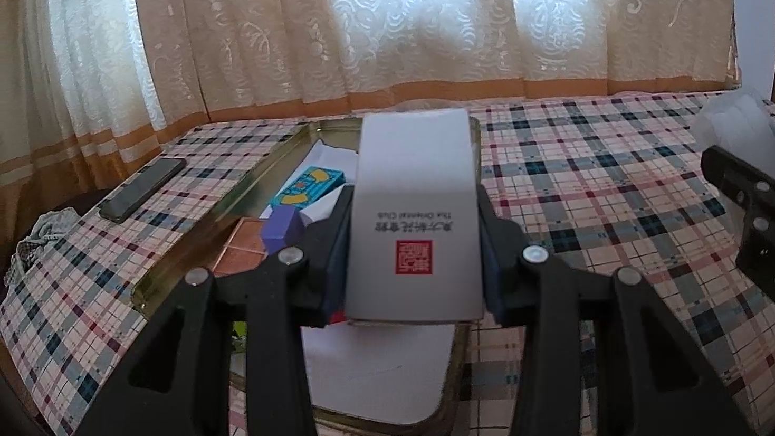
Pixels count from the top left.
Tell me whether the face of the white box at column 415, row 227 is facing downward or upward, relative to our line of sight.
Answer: up
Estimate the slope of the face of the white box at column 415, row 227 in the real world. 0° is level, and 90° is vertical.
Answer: 29 degrees
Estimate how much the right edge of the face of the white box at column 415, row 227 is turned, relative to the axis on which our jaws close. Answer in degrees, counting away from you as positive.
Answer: -4
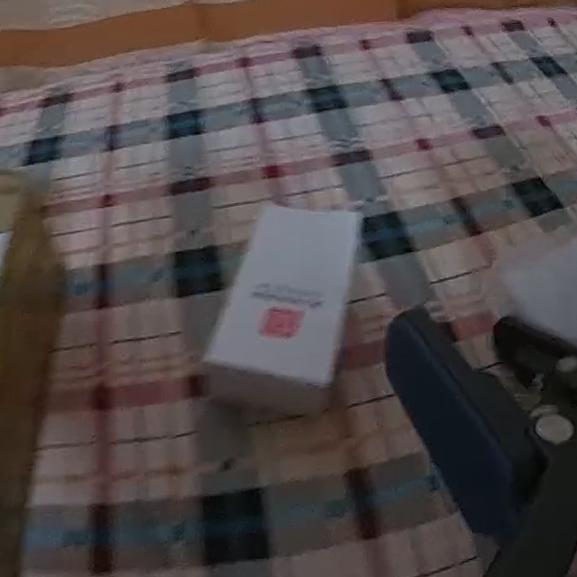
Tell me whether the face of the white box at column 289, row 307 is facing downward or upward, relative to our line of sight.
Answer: up
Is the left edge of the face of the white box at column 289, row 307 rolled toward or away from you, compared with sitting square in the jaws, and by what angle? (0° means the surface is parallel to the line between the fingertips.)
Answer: away by 10 degrees
